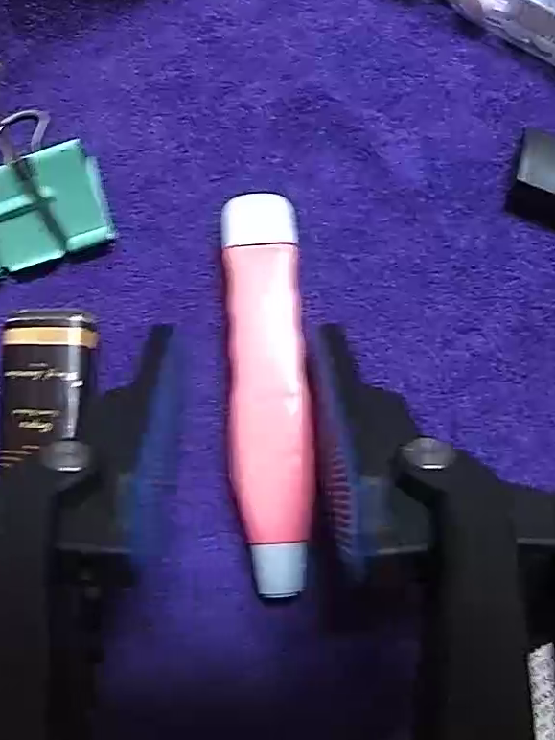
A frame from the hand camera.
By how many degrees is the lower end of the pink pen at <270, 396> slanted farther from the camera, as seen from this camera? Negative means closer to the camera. -11
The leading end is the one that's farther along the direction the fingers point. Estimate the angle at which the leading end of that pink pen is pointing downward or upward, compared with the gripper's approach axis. 45 deg upward.
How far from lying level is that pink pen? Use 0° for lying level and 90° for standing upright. 3 deg.
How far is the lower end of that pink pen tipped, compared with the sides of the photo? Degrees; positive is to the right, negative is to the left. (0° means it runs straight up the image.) 3
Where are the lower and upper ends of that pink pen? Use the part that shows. <281, 597> and <258, 193>
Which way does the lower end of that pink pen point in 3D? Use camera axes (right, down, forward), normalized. [0.06, 0.97, -0.22]
